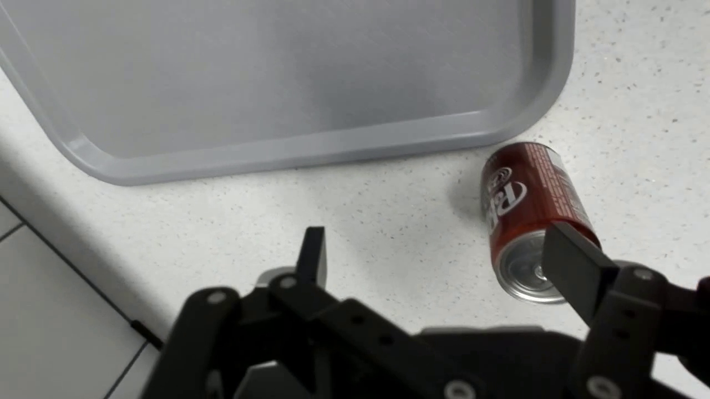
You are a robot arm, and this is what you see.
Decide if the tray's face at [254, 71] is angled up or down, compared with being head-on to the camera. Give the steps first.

Normal (right, down, forward): [-0.20, 0.55, -0.81]
Result: Down

